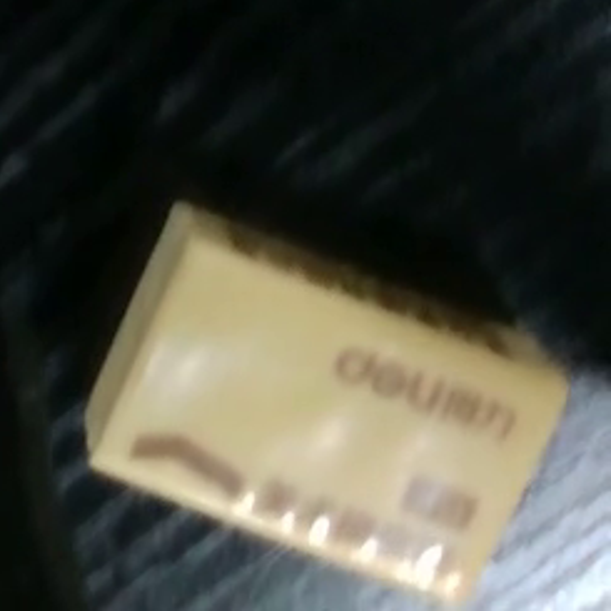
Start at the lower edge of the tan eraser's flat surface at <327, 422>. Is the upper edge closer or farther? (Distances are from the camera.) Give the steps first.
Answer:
Normal (right, down, forward): (0.19, 0.29, -0.94)
Result: closer
